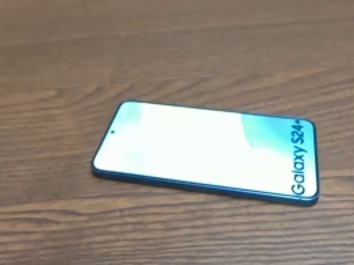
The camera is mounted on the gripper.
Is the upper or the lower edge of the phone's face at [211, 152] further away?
Upper.
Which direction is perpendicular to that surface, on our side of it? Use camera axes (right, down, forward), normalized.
x=-0.06, y=-0.68, z=-0.73
